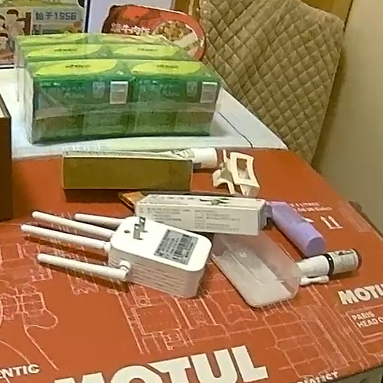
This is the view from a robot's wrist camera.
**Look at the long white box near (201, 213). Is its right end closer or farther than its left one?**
closer

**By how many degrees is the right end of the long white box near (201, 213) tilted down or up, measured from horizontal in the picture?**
6 degrees down

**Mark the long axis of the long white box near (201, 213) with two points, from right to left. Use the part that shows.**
(266, 220) and (135, 207)

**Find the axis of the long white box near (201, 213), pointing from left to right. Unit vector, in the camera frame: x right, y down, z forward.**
[0.94, 0.07, -0.33]

